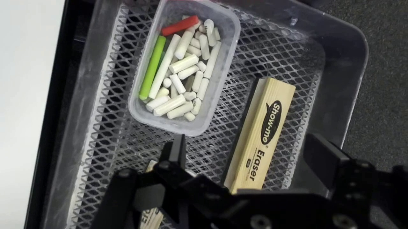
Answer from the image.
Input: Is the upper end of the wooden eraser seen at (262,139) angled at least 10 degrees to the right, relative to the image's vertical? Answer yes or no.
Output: yes
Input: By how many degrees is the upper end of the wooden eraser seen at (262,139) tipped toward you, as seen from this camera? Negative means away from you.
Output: 3
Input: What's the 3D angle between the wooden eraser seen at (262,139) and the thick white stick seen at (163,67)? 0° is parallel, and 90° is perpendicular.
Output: 4 degrees
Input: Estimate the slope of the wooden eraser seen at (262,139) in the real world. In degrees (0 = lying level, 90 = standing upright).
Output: 1 degree
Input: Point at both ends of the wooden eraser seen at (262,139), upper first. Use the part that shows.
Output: (283,81) and (242,197)
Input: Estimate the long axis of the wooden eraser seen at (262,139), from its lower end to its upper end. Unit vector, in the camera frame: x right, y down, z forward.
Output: x=0.33, y=-0.94, z=-0.03
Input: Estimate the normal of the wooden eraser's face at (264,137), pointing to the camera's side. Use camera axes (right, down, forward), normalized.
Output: x=0.18, y=0.10, z=-0.98
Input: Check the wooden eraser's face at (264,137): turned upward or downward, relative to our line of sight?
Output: downward
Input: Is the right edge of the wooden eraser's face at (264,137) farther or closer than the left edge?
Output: farther
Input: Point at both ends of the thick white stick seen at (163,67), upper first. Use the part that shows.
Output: (177,34) and (150,98)
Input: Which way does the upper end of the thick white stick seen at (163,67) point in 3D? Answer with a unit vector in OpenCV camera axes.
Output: x=0.37, y=-0.93, z=0.03
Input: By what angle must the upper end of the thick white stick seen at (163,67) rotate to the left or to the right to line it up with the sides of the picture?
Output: turn it 22 degrees to the left
